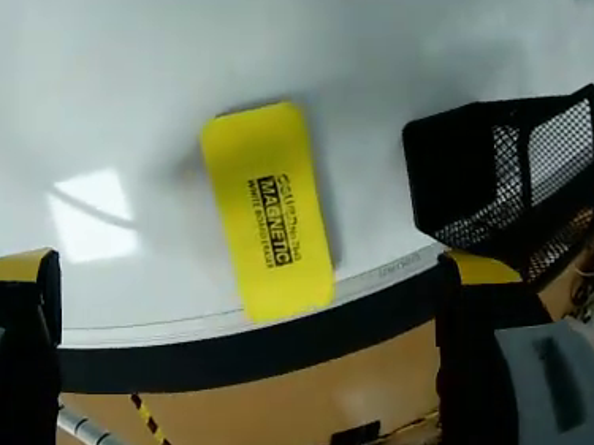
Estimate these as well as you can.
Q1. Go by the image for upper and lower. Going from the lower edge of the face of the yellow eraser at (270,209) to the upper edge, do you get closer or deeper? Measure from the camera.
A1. closer

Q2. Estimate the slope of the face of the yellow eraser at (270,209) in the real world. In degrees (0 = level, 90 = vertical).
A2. 2 deg

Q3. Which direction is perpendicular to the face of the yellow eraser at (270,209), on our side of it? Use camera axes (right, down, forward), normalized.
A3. x=0.17, y=0.30, z=-0.94

